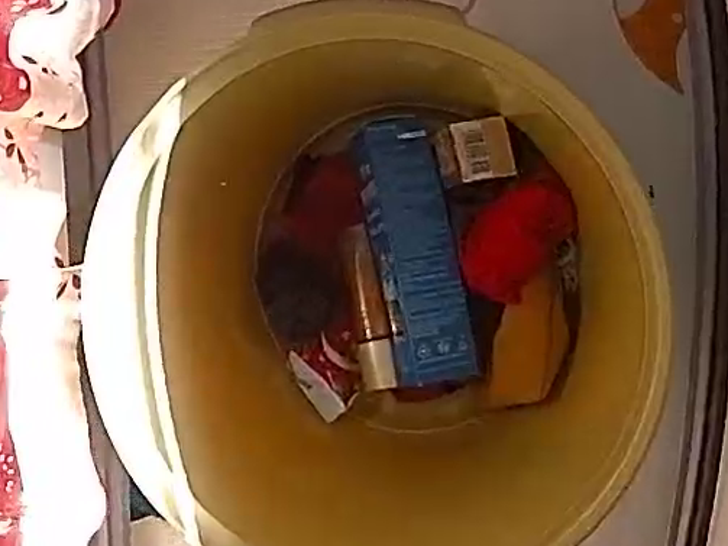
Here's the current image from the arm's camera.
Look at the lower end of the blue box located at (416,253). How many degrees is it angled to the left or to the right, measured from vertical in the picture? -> 12° right
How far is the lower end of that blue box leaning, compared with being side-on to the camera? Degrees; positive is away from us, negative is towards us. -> -4
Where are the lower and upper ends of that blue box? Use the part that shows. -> (442,391) and (383,115)
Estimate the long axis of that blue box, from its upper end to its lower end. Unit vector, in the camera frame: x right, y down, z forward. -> x=0.20, y=0.98, z=-0.06
